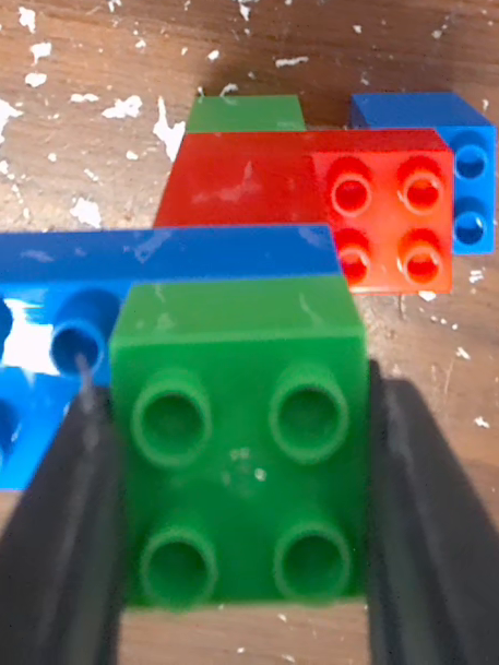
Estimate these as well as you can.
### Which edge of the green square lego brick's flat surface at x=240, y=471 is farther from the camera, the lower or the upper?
The lower edge

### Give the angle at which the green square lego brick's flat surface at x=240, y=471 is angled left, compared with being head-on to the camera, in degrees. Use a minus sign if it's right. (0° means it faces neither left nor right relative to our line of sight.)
-2

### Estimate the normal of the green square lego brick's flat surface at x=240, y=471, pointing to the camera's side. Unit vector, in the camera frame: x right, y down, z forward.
x=0.04, y=0.27, z=-0.96

